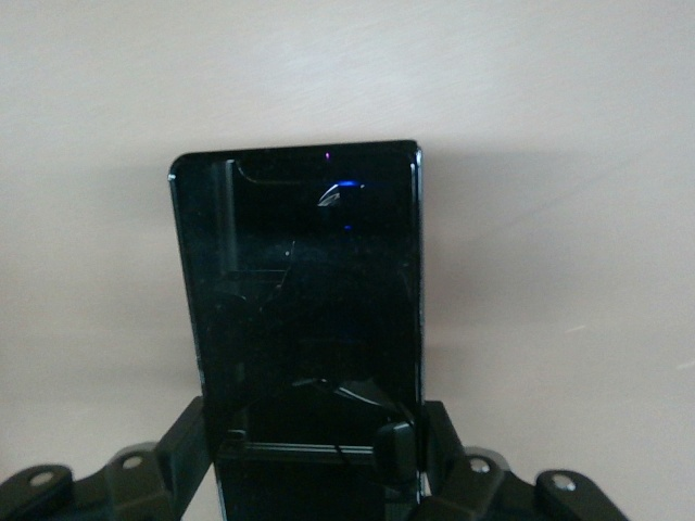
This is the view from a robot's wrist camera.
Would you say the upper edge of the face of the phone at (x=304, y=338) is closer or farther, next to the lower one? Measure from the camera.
closer
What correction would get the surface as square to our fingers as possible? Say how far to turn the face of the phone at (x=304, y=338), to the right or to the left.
turn it right by 4 degrees
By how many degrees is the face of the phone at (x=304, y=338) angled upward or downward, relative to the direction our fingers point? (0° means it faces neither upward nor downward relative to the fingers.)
down by 8 degrees
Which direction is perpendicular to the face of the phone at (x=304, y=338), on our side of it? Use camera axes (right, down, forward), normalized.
[-0.06, 0.24, -0.97]
